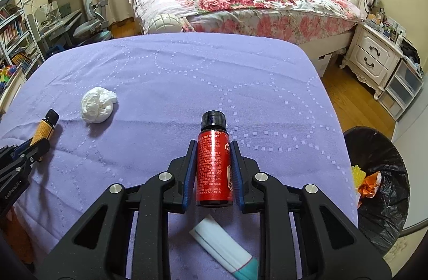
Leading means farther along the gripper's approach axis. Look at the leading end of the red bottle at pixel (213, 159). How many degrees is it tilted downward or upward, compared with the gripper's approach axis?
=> up by 35°
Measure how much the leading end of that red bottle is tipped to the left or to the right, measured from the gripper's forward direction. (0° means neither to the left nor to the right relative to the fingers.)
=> right by 1°
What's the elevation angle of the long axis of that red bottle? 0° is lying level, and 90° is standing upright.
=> 0°
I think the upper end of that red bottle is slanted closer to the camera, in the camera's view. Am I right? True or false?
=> false
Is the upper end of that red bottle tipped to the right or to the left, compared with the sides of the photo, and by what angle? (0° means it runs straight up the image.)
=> right by 1°
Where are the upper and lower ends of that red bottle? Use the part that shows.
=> (214, 110) and (213, 207)
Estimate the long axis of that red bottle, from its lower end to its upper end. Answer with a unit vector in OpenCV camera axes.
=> (0.01, -0.88, 0.47)
